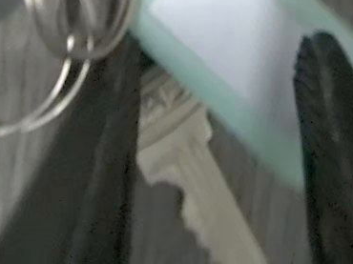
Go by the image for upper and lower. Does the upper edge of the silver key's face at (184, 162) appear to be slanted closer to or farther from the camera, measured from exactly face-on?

closer to the camera

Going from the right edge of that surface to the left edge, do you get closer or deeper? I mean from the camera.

closer

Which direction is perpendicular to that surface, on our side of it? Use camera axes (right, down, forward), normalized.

(0.30, 0.55, -0.78)

